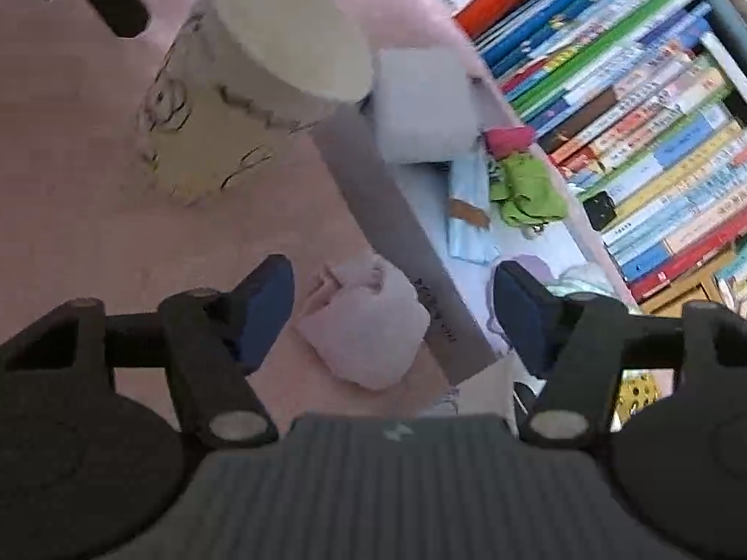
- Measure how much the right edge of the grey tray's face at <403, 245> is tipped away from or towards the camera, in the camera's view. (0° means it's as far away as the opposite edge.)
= towards by 32 deg
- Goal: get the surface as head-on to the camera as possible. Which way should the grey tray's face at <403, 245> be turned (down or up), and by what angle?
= turn it up by 12 deg
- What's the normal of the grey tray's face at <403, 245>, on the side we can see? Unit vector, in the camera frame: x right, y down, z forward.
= [-0.57, 0.23, -0.79]
